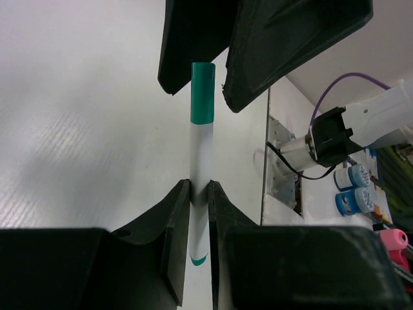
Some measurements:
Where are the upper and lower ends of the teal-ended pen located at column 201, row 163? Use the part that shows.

column 204, row 62 and column 197, row 265

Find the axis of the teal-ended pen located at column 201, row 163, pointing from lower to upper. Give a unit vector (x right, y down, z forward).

(0.04, -0.93, -0.37)

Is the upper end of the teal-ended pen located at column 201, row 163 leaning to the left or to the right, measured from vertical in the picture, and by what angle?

To the right by 2 degrees.

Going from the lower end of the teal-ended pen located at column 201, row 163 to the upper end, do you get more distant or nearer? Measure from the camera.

Nearer.

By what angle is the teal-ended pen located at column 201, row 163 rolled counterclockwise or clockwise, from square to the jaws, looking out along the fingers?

Clockwise by 3 degrees.

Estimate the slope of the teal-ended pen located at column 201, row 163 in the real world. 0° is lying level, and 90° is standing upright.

37 degrees.

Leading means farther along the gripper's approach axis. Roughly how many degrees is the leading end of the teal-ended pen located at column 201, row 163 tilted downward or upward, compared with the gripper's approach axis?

Upward by 62 degrees.

